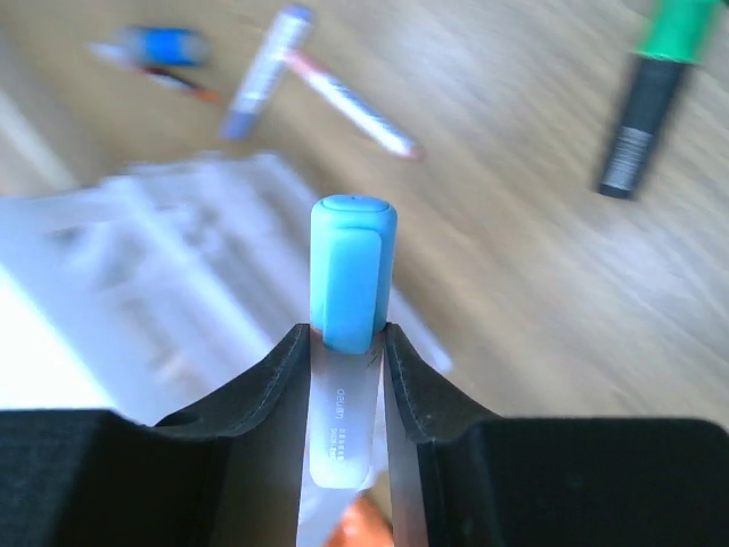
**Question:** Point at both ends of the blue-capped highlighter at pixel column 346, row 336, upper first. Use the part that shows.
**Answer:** column 353, row 195 and column 338, row 488

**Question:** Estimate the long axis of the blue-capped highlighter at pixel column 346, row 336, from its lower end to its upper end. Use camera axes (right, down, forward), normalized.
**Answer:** x=0.06, y=-0.91, z=-0.41

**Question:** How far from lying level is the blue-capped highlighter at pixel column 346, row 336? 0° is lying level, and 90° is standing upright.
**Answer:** 1 deg

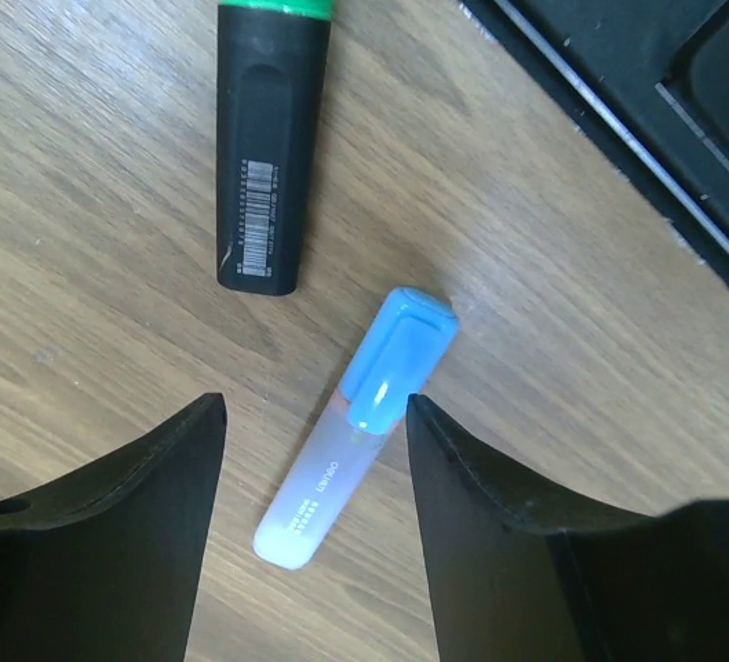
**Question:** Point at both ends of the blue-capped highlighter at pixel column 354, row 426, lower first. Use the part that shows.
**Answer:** column 271, row 564 and column 432, row 297

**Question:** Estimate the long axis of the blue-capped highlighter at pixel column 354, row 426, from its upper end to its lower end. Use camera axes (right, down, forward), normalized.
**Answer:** x=-0.44, y=0.80, z=0.42

